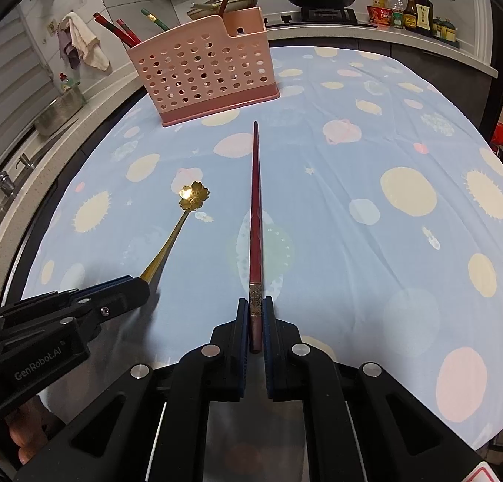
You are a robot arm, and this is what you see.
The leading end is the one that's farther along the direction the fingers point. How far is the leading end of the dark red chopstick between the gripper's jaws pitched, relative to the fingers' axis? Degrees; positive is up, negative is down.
42
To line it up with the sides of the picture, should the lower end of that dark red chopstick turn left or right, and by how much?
0°
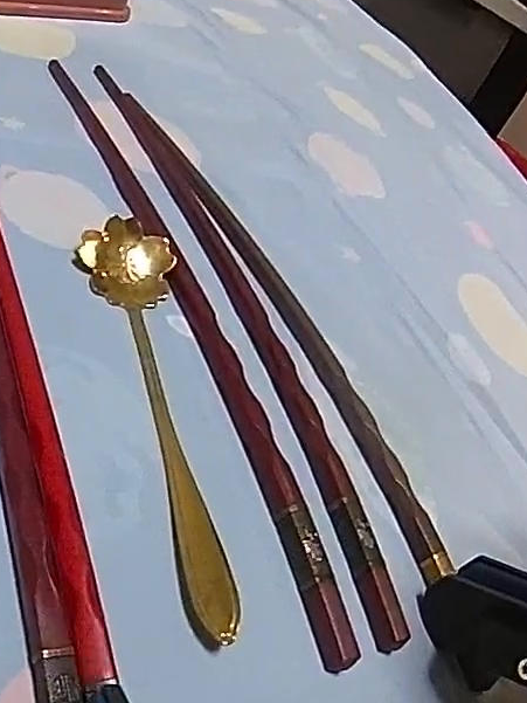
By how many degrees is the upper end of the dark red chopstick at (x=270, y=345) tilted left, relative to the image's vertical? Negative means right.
27
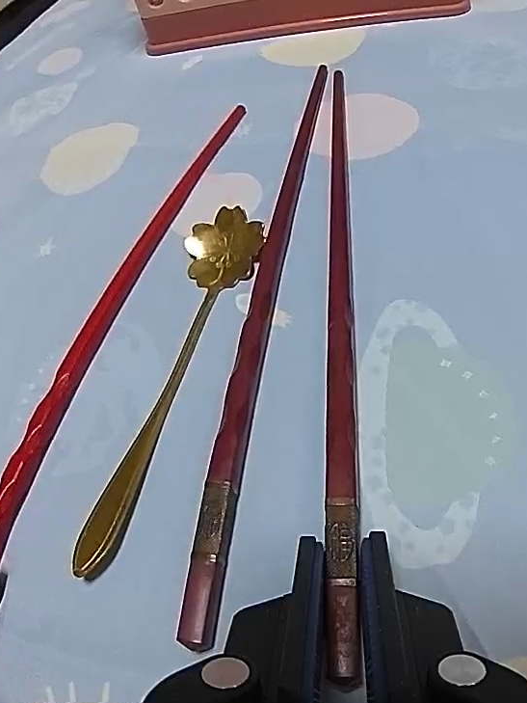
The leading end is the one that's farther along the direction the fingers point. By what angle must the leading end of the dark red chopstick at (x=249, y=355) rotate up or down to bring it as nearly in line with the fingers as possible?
Turn it 45° down
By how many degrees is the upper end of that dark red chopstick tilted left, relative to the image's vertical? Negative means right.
-13
